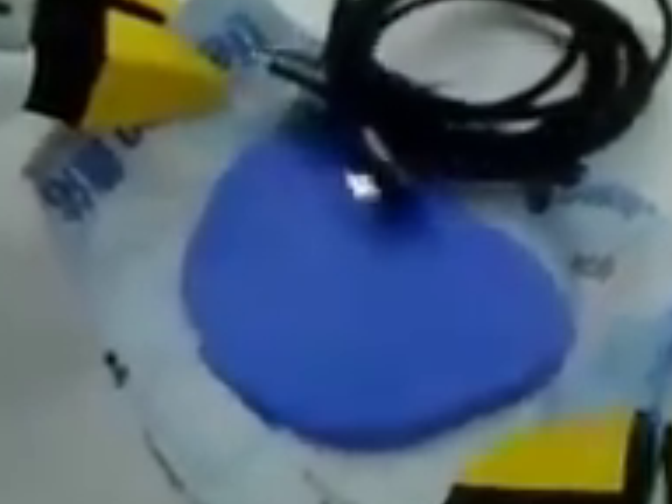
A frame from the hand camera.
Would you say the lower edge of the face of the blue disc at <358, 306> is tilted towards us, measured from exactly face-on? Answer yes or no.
Yes
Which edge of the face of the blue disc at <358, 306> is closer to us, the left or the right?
Right
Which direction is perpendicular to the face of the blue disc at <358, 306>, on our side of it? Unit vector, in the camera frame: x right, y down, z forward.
x=-0.36, y=-0.52, z=-0.78
